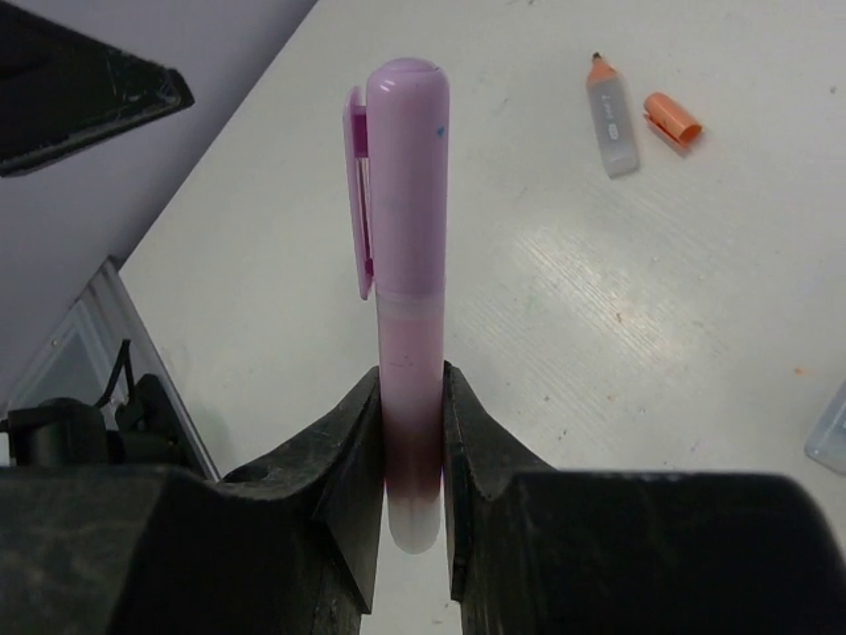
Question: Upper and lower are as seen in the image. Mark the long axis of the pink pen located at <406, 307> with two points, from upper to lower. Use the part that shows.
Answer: <395, 58> and <418, 552>

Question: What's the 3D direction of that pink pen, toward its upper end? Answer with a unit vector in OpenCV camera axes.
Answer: [-0.03, -0.88, -0.47]

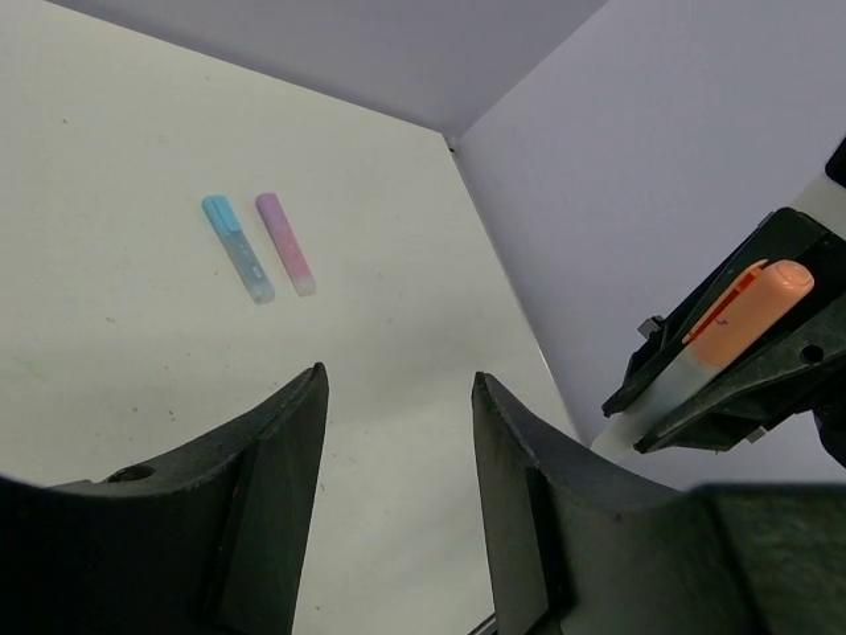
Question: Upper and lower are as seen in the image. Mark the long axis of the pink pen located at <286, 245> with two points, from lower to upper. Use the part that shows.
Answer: <309, 296> and <263, 193>

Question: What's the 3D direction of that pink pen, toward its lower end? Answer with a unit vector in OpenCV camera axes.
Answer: [0.42, 0.91, -0.04]

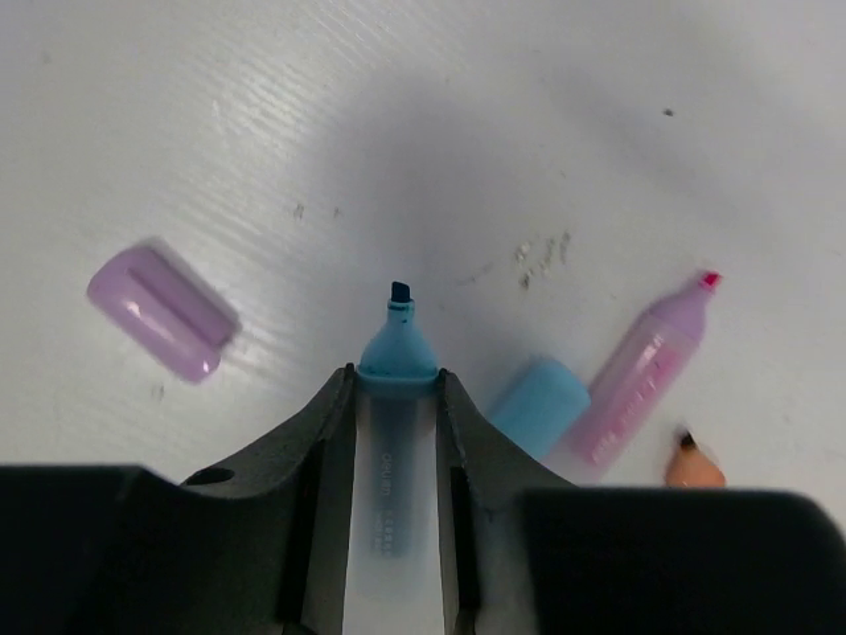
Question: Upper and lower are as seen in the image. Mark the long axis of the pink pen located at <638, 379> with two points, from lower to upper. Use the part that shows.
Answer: <568, 482> and <711, 270>

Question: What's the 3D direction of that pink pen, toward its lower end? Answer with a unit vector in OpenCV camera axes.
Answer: [-0.49, 0.85, 0.17]

